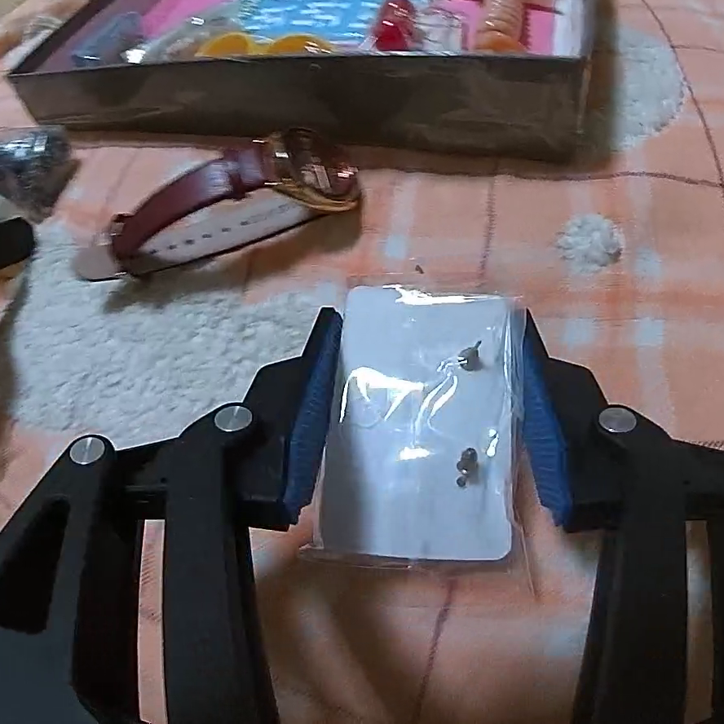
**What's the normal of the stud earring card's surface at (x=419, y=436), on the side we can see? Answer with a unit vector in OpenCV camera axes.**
x=-0.19, y=-0.29, z=-0.94

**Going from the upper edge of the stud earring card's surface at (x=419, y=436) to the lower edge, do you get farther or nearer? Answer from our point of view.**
Nearer.

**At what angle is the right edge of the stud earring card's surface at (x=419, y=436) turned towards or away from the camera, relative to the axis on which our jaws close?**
Towards the camera by 5 degrees.

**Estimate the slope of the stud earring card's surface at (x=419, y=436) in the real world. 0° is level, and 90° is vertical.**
7 degrees.

